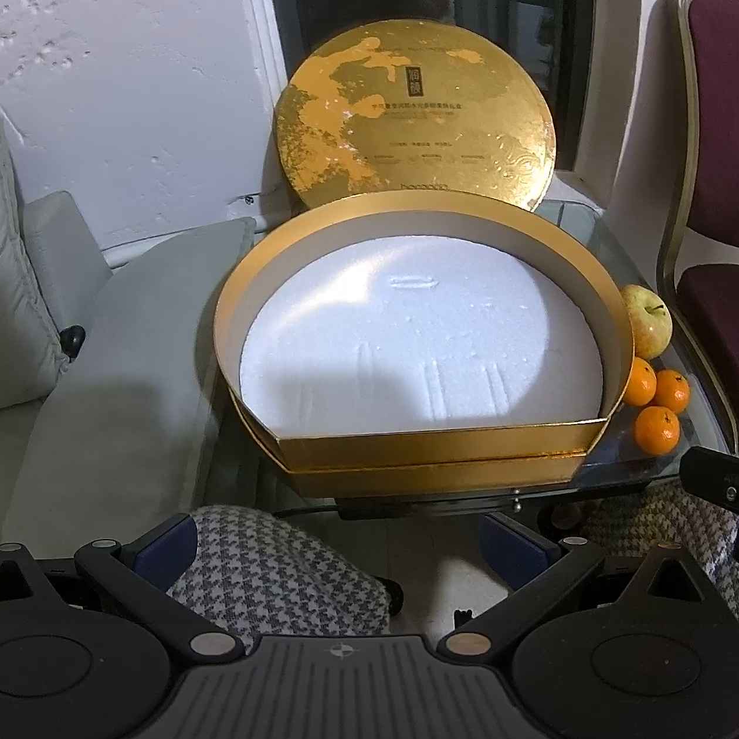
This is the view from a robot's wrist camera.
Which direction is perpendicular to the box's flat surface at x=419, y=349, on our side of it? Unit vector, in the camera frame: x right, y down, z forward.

[-0.06, -0.62, -0.78]

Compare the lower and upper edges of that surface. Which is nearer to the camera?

Lower.

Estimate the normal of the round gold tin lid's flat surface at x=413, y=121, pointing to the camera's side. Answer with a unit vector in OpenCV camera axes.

[-0.05, 0.16, -0.99]

